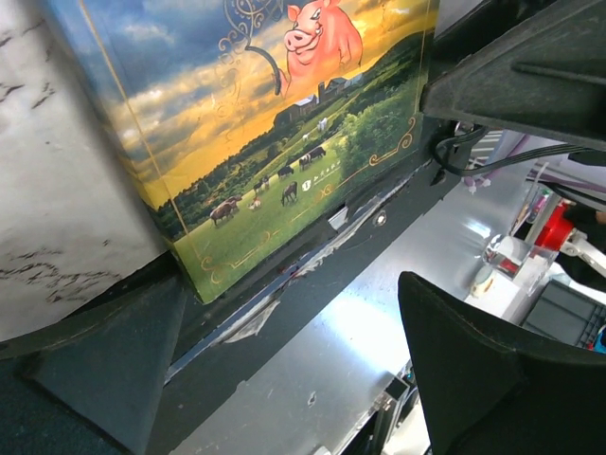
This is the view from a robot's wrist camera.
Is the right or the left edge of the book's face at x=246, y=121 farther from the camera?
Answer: right
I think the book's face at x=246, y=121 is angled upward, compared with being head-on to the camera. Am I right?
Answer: no
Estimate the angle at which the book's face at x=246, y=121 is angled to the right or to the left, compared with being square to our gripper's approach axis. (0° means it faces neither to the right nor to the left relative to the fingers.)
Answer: 44° right
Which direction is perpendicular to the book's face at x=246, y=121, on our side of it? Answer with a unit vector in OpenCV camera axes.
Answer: [0.69, 0.47, -0.55]
